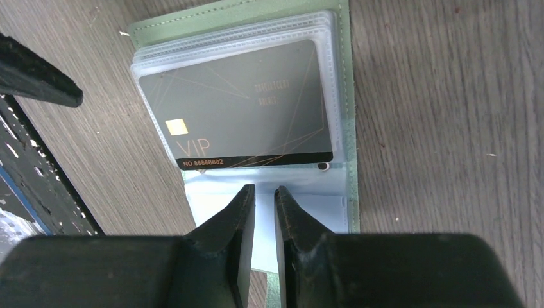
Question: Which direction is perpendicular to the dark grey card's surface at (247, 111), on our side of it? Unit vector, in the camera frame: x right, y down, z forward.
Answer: x=-0.26, y=0.47, z=-0.84

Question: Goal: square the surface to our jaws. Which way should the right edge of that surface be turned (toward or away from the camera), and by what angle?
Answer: Turn it 16 degrees away from the camera

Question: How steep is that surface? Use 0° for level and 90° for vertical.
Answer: 4 degrees

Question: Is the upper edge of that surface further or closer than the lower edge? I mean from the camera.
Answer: Closer

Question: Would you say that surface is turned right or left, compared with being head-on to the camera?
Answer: Left

